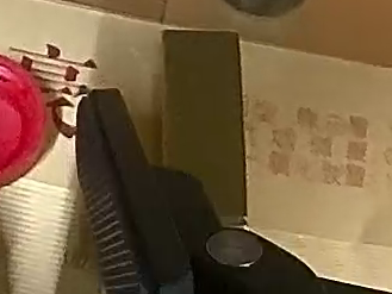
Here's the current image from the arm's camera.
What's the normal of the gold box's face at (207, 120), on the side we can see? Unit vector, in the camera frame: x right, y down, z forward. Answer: [0.14, -0.35, -0.93]
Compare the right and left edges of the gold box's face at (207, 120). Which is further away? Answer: the right edge
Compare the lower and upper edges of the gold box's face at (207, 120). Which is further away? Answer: the upper edge
